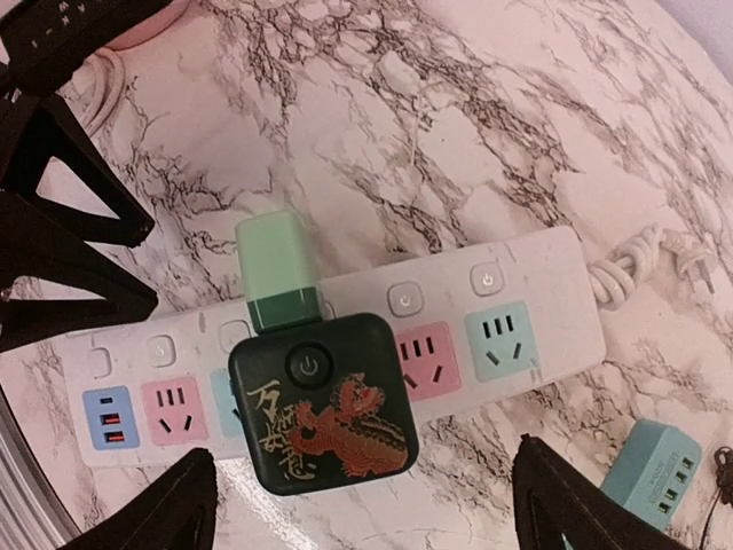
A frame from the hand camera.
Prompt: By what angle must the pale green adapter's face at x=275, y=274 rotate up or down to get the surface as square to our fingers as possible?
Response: turn it down by 36 degrees

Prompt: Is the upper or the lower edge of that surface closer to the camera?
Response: lower

